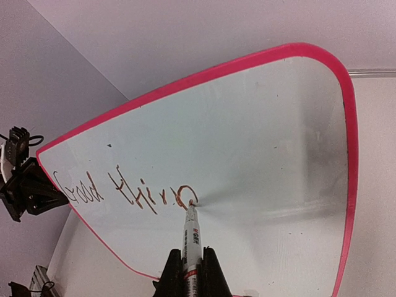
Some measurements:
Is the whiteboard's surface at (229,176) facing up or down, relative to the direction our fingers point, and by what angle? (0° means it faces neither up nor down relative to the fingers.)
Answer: 9° down.
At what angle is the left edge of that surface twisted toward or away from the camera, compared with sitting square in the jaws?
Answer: 23° away.
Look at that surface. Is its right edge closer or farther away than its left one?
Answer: Closer.
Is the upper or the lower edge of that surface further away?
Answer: Lower.
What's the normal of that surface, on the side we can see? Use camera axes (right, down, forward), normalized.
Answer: [-0.37, 0.53, -0.76]
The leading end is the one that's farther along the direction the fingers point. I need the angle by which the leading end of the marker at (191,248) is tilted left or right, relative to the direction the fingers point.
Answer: 1° right.
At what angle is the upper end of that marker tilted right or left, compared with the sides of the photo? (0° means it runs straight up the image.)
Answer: 2° right.
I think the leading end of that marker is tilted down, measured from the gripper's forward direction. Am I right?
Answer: Yes.
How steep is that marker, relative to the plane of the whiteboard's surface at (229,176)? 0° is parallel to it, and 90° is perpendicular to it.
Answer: 56°.
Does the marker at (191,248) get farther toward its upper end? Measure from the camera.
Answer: Yes.
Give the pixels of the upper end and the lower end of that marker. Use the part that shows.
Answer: (193,200) and (190,296)
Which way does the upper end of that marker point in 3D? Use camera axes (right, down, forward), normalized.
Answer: [-0.01, -0.15, 0.99]
